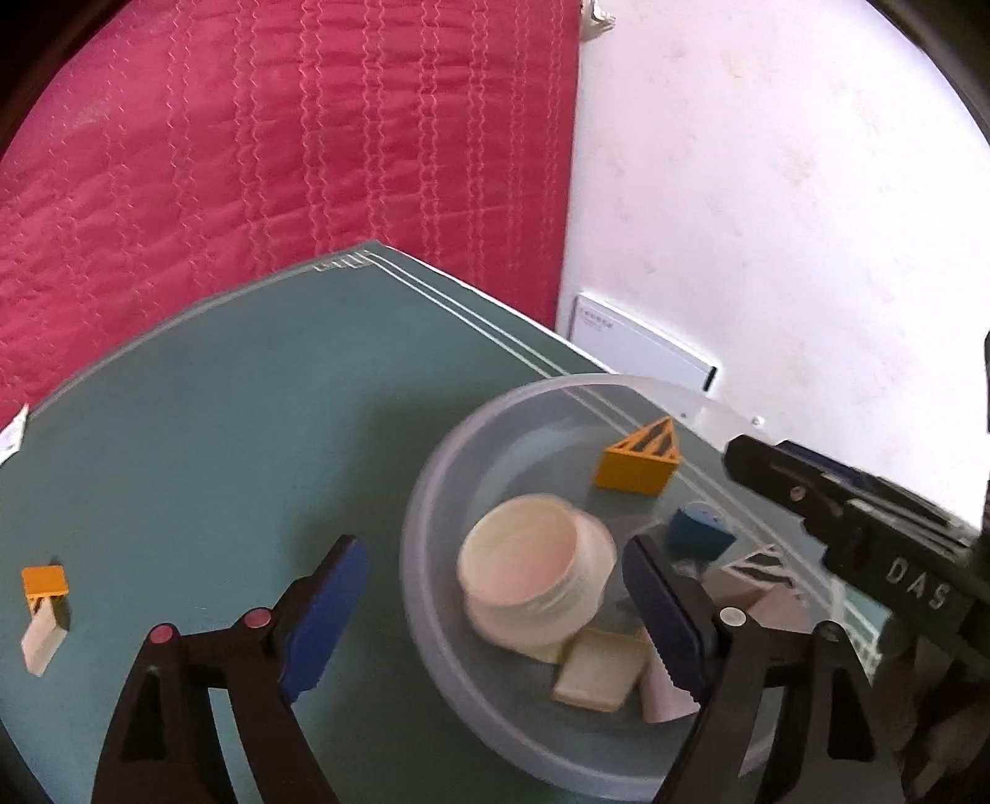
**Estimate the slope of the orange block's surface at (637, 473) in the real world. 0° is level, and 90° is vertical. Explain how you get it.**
Normal (right, down, forward): (-0.20, 0.59, -0.78)
Up: (0.05, -0.76, -0.65)
Result: 87°.

